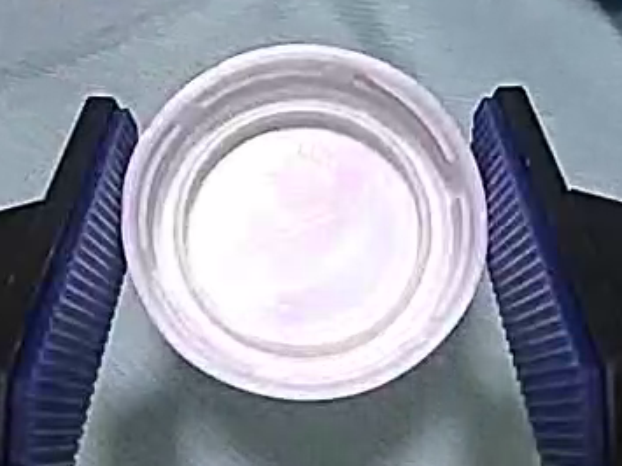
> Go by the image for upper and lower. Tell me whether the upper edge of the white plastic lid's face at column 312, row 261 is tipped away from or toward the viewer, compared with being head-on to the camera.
away
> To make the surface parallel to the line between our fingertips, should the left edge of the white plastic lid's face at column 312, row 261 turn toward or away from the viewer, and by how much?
turn it 6° toward the viewer
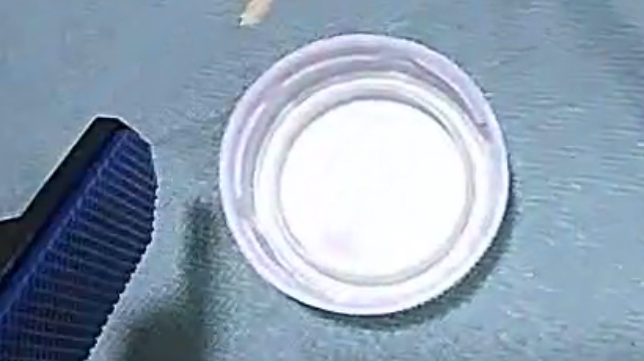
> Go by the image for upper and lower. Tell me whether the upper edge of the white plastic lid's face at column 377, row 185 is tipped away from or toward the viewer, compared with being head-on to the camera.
away
